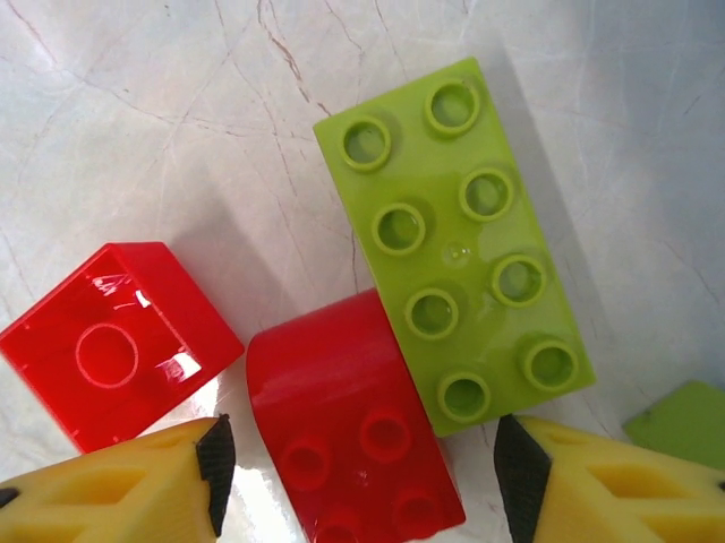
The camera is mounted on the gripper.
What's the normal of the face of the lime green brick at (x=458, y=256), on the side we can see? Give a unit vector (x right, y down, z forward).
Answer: [-0.07, 0.11, -0.99]
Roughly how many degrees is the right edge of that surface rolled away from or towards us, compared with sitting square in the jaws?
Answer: 4 degrees towards
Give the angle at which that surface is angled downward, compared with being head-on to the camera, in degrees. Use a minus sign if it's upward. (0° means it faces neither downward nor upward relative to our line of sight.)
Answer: 4
